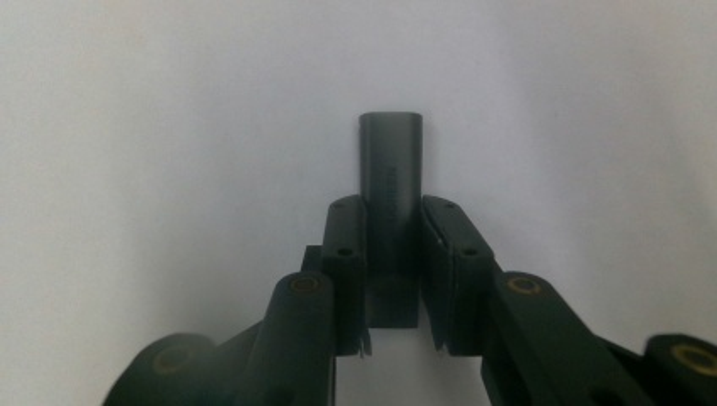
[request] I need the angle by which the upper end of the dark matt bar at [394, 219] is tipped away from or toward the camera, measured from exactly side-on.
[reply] toward the camera by 4°
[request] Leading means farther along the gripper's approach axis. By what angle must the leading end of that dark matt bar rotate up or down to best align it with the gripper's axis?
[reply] turn it down by 73°
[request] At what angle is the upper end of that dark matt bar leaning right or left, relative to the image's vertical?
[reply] 0°
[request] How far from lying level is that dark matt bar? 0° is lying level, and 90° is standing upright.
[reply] 4°
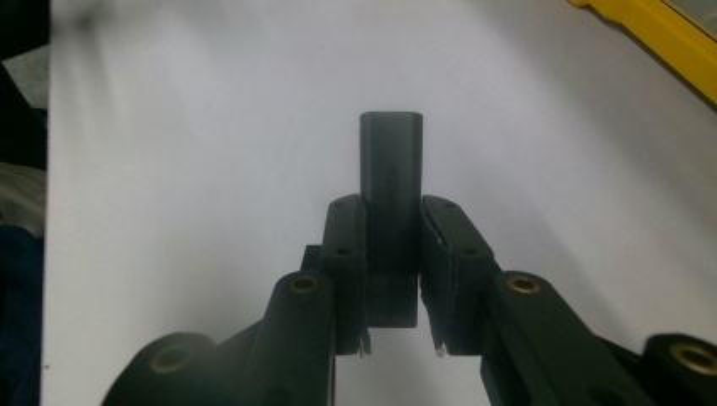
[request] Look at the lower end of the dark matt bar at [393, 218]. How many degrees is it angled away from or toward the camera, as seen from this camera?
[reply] toward the camera by 3°
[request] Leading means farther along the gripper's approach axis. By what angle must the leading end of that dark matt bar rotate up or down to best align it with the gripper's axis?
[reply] turn it down by 67°
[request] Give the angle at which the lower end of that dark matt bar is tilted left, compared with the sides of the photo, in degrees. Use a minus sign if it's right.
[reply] 1
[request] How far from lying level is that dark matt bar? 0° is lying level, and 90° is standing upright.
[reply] 20°
